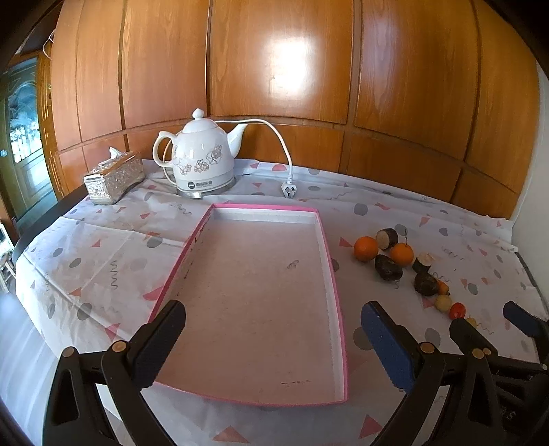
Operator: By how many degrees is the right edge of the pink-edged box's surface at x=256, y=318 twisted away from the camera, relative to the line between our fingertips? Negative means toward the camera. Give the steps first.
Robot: Normal (right, down, forward): (0.03, -0.83, -0.55)
Line between the fingertips: (1.00, 0.01, 0.02)
Result: 1
